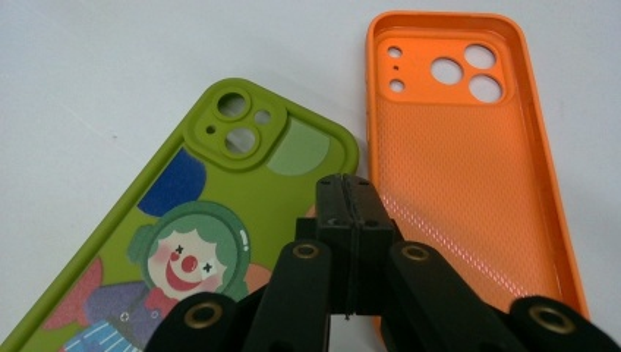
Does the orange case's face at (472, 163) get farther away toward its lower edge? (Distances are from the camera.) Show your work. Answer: Normal (right, down, forward): x=-0.03, y=-0.34, z=-0.94
Result: no
